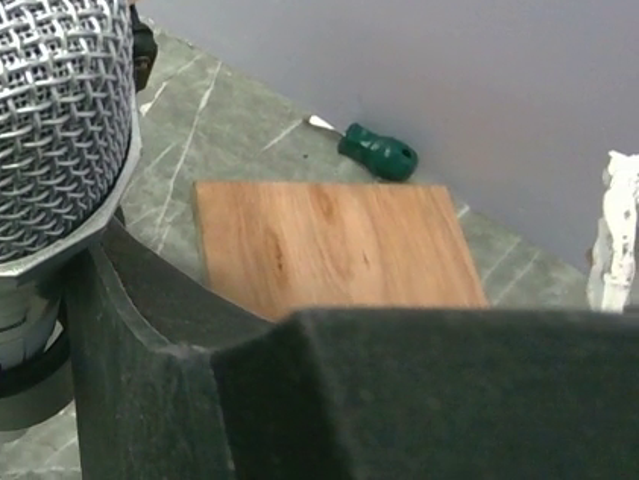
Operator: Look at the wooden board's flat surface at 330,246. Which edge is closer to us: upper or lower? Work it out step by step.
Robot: Normal (right, down, forward): x=0.45, y=-0.33, z=-0.83
Result: the lower edge
